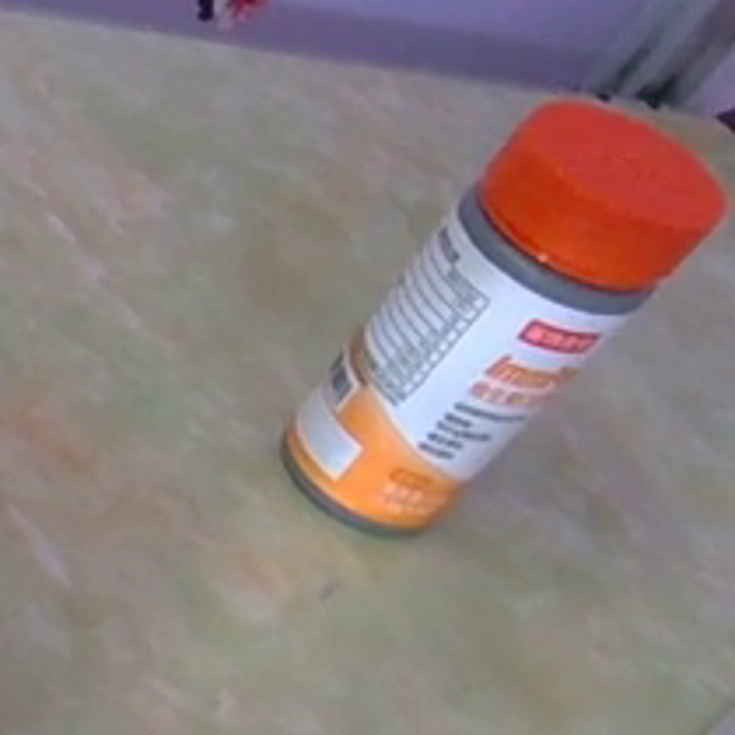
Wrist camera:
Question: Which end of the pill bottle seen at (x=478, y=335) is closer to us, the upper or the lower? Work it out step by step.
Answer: Ends: upper (x=658, y=127); lower (x=329, y=512)
Axis, lower to upper (right, down, forward): [0.51, -0.74, -0.44]
Result: upper

